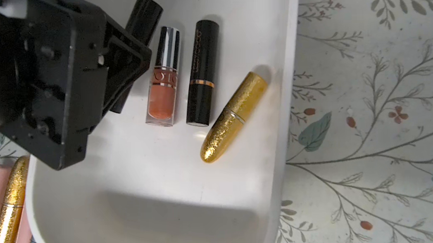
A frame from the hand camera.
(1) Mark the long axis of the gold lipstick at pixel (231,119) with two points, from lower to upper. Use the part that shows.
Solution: (204,161) and (259,76)
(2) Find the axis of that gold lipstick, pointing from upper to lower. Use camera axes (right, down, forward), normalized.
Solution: x=-0.58, y=0.82, z=-0.01
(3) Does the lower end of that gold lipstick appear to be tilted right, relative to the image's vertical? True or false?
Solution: false
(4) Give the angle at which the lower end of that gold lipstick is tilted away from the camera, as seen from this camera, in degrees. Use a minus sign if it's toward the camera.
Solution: -3
